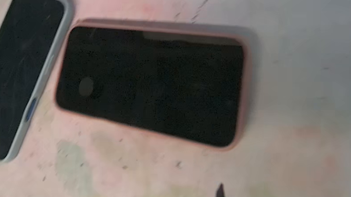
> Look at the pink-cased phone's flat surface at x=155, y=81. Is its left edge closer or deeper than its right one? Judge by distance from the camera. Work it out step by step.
Normal (right, down, forward): x=-0.23, y=-0.11, z=-0.97
Result: Deeper.
